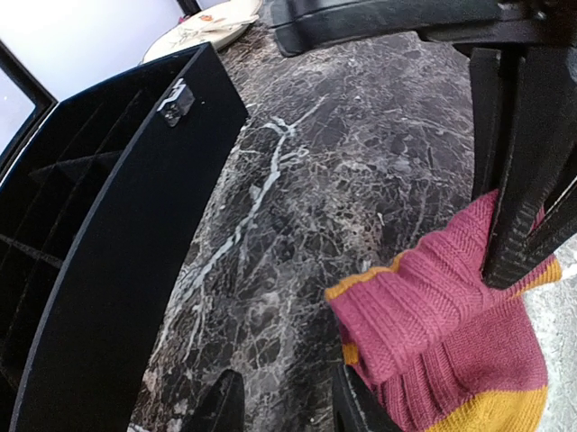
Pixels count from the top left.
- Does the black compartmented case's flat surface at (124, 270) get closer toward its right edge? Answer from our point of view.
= no
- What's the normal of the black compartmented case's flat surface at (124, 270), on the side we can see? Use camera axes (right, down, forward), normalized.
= x=0.93, y=0.05, z=-0.37
